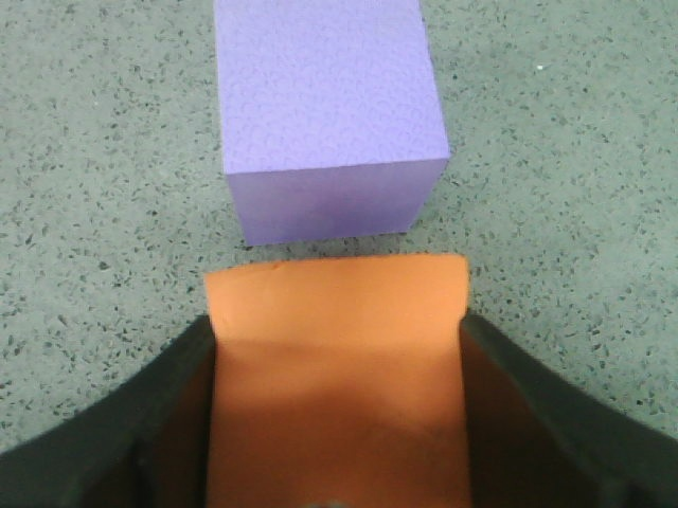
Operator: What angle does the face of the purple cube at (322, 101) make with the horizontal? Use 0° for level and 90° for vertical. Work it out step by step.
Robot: Normal (right, down, forward): [0.06, -0.30, -0.95]
Up: [0.06, -0.30, -0.95]
Result: 0°
